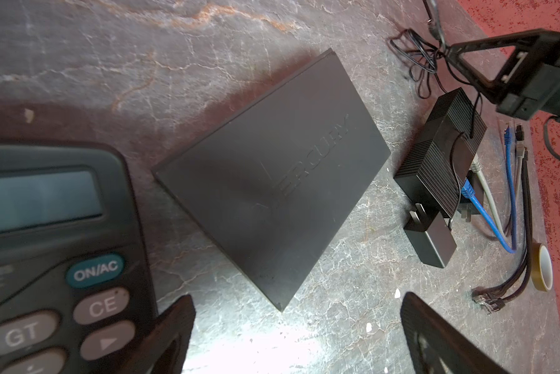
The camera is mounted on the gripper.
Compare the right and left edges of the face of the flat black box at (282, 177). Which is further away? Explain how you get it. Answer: Normal (right, down, forward): (0.45, -0.12, -0.89)
Result: the right edge
